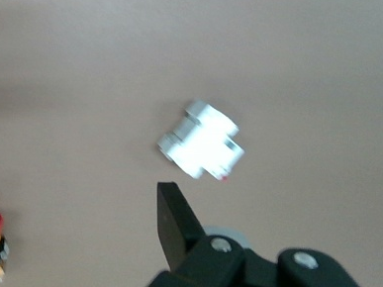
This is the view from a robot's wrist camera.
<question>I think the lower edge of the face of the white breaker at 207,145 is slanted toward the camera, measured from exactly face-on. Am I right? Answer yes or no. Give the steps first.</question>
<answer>Normal (right, down, forward): (0.36, 0.32, -0.88)
Result: No.</answer>
